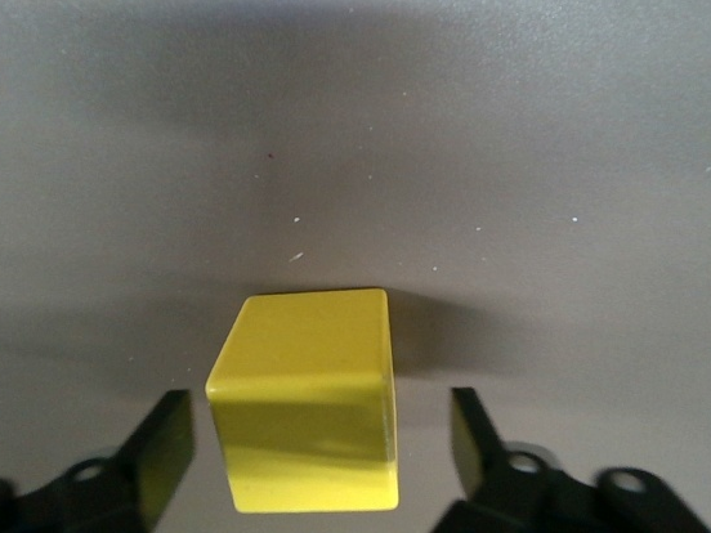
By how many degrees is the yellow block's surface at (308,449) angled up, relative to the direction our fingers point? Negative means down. -13
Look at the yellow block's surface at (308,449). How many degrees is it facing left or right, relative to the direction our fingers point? left by 3 degrees
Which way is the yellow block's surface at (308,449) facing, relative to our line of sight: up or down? down
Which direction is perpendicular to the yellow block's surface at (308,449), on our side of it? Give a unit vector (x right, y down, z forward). x=-0.04, y=0.41, z=-0.91
